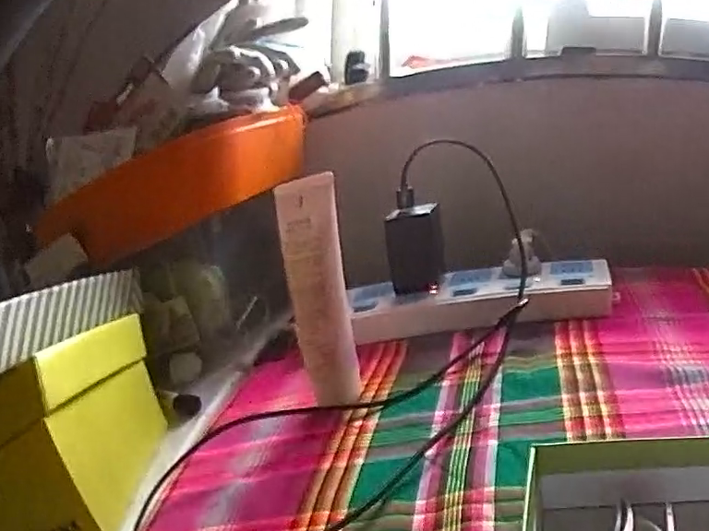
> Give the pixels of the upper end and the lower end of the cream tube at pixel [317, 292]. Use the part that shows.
[304, 177] and [339, 407]
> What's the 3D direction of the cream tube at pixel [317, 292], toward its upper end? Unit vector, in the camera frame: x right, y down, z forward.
(-0.18, -0.97, -0.14)
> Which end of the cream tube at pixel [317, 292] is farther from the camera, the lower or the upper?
Lower.
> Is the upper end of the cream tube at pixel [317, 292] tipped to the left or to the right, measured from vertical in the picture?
Left.
